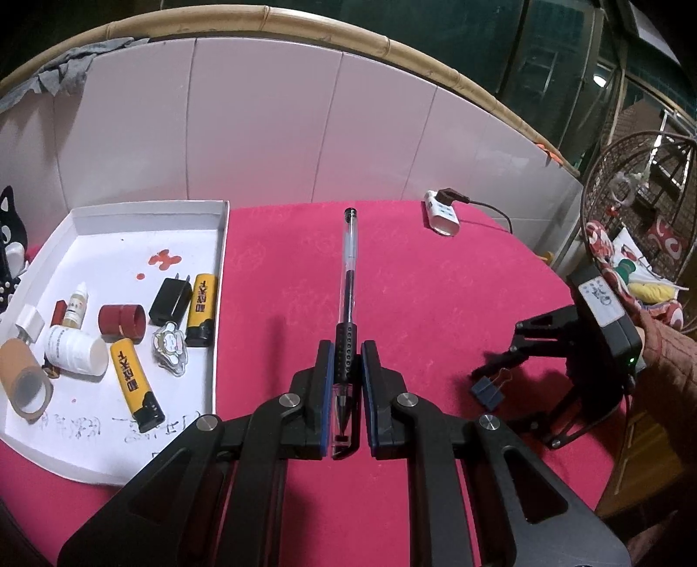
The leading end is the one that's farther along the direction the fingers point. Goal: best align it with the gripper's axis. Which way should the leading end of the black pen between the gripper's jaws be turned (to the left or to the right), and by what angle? Turn it 3 degrees left
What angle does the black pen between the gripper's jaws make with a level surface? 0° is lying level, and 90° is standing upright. 8 degrees
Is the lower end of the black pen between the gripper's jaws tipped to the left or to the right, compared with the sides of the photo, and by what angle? 3 degrees left
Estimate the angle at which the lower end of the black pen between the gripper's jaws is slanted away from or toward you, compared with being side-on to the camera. 38 degrees toward
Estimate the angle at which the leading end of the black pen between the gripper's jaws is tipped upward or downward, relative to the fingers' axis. 35 degrees up
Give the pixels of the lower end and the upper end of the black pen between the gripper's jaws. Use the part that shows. (340, 452) and (351, 208)
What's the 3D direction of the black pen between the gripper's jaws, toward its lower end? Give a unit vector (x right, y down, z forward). (-0.03, 0.77, -0.64)
